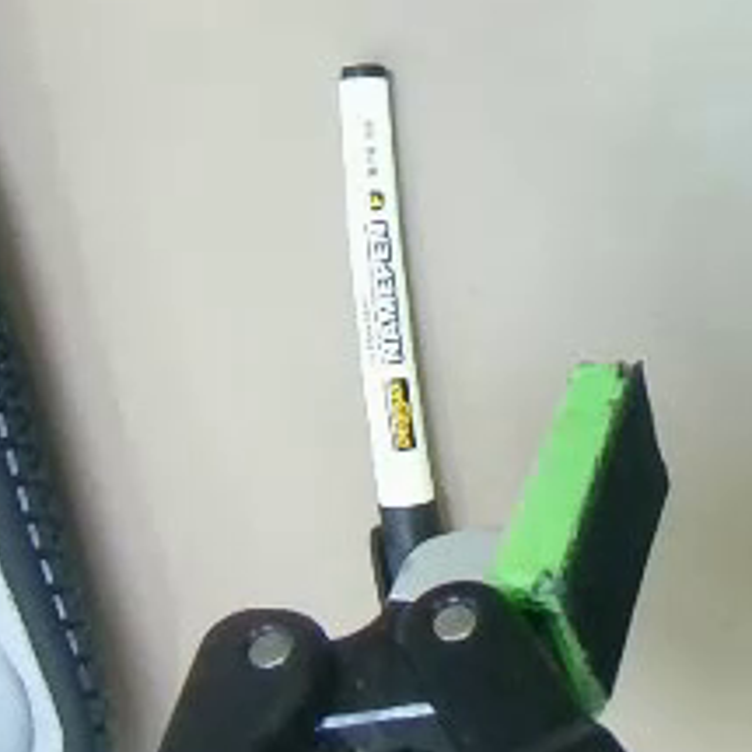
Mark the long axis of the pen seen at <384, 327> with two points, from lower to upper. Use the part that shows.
<418, 589> and <367, 64>
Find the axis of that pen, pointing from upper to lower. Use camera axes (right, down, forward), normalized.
[0.09, 0.99, 0.10]
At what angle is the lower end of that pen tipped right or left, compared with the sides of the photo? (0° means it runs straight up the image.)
6° right
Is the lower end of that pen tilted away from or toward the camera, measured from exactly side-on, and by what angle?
4° away
